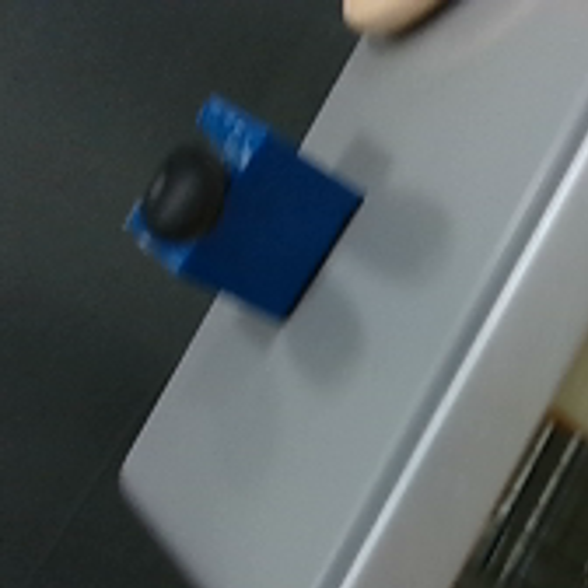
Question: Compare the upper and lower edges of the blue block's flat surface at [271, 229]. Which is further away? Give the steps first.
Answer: Normal (right, down, forward): [0.43, 0.38, -0.82]
Result: lower

